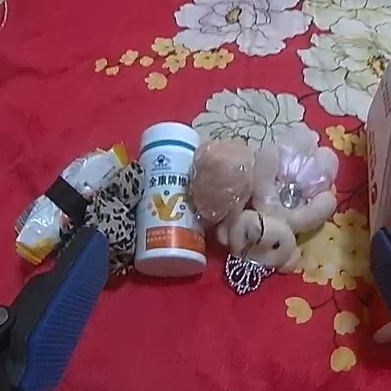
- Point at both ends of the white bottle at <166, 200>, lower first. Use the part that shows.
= <167, 278> and <167, 122>
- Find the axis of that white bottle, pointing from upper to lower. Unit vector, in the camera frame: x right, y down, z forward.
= (0.03, 0.88, -0.47)
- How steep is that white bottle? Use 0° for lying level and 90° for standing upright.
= 3 deg.
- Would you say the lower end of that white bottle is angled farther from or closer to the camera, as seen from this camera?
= Closer.
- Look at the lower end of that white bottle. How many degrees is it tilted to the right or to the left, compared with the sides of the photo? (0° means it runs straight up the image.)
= 0 deg.
